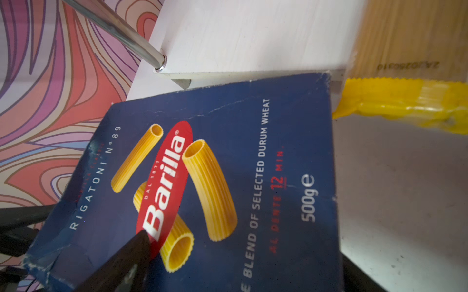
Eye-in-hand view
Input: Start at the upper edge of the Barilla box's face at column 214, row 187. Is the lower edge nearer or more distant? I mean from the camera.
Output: Nearer.
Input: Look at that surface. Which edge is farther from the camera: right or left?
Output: The left edge.
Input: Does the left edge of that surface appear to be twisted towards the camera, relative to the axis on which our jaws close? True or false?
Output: False.
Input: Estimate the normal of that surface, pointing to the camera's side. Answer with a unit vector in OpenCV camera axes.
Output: [-0.38, -0.41, -0.83]
